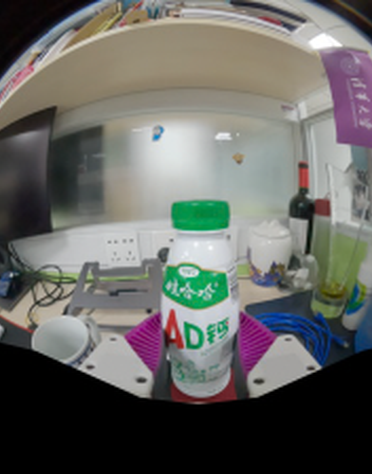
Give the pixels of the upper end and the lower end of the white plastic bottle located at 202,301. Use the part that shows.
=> 204,201 and 198,396
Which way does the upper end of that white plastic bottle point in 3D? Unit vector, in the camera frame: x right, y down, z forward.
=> [0.02, -1.00, -0.03]
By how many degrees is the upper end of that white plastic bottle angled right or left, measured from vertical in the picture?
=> 2 degrees right
